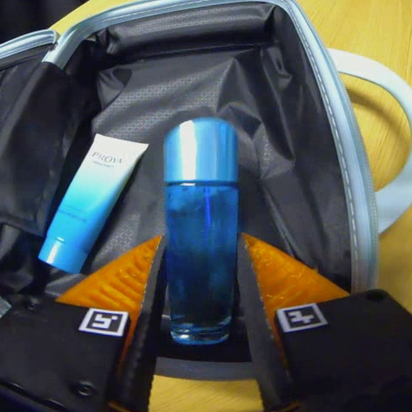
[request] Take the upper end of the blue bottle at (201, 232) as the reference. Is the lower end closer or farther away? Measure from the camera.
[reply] Farther away.
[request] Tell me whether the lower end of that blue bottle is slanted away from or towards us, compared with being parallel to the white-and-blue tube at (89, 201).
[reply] Away from us.
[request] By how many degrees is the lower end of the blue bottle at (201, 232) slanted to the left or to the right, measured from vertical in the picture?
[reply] 0 deg.
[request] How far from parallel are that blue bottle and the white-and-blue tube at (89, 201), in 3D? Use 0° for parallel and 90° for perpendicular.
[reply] 32 deg.
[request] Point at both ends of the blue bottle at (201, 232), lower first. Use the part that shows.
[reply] (200, 345) and (202, 117)
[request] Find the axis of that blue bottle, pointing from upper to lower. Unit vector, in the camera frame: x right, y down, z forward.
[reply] (-0.01, 1.00, 0.09)
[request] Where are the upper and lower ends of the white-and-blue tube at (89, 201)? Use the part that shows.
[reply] (126, 133) and (57, 269)
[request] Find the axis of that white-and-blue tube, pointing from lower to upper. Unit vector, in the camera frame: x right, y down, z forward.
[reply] (0.19, -0.89, 0.41)
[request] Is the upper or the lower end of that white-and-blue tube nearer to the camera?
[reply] The lower end.
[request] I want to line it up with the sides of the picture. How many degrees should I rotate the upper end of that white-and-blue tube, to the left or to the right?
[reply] Turn it to the left by 27 deg.
